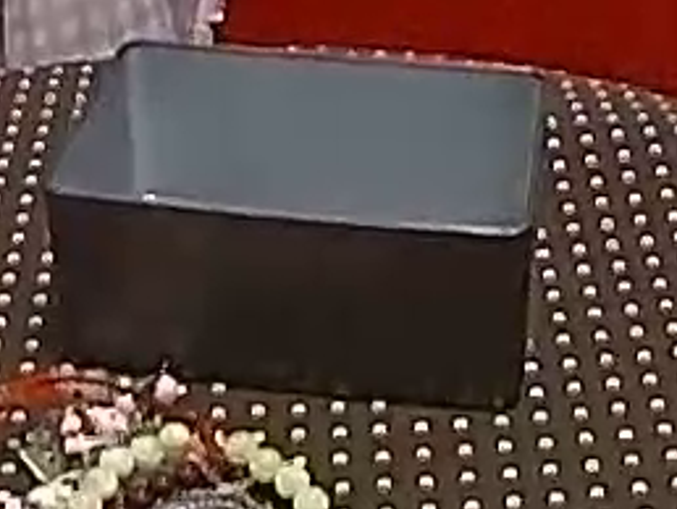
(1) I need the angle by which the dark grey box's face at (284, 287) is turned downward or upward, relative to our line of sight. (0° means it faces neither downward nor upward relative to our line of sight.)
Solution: down by 37 deg
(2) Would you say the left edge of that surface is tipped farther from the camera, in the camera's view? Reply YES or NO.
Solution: YES
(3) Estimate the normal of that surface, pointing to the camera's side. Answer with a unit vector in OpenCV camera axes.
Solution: (-0.16, 0.58, -0.80)
